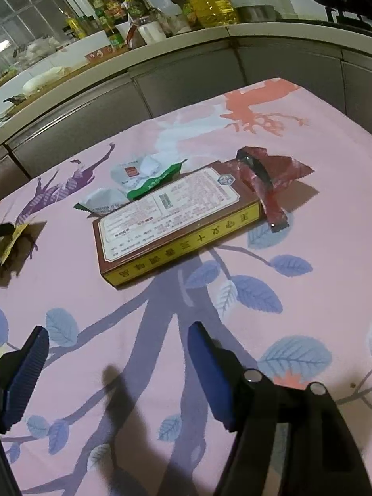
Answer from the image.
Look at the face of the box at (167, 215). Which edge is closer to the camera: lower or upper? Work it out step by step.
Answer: Normal (right, down, forward): (-0.23, -0.56, -0.79)
Result: Lower
